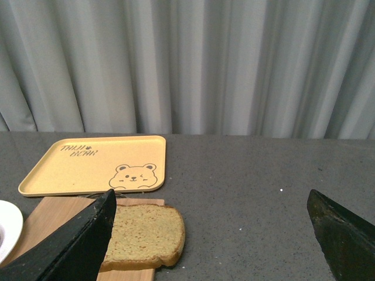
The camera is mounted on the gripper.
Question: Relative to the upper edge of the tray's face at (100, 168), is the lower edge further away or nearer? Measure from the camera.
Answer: Nearer.

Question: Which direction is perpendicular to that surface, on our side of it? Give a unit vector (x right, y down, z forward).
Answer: [-0.01, -0.87, -0.49]

